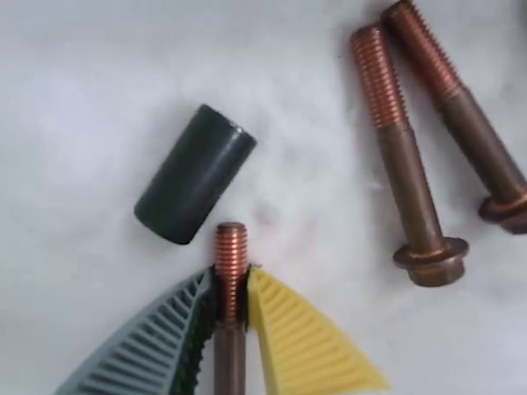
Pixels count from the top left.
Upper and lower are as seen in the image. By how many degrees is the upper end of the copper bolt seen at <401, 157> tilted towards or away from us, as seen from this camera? 9° towards.
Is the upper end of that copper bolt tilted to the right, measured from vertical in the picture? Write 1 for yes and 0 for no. 0
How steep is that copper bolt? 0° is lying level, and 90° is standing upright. 3°.
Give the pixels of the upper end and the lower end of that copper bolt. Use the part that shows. <363, 27> and <439, 285>
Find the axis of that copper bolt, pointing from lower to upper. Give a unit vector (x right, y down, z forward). (-0.33, -0.93, -0.13)
